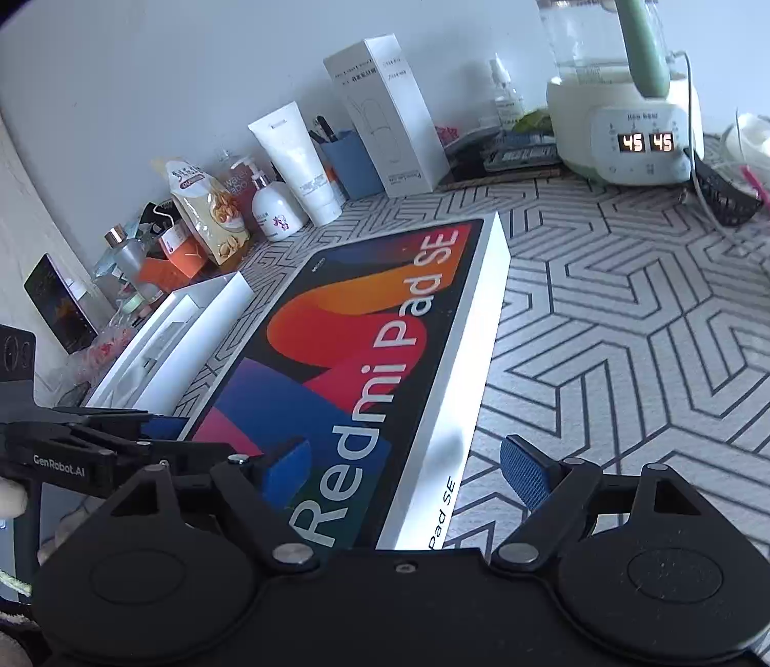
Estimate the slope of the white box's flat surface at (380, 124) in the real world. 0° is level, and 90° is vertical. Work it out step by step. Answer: Normal (right, down, forward): [-0.50, 0.70, -0.51]
Up: [-0.40, -0.71, -0.58]
Result: 90°
